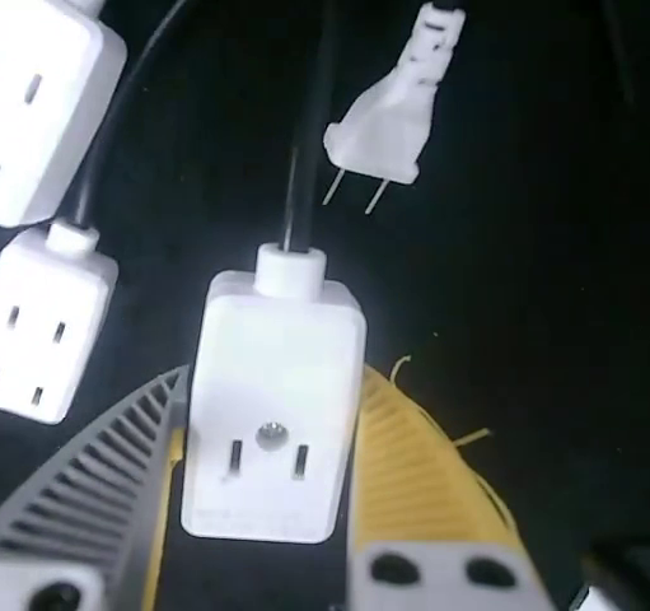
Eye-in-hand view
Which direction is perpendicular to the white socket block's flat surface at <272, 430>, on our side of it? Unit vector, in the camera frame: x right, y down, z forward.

(0.14, 0.26, -0.96)

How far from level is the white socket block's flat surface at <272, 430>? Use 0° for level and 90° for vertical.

13 degrees

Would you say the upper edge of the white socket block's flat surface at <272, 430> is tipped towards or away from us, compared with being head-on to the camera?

towards us

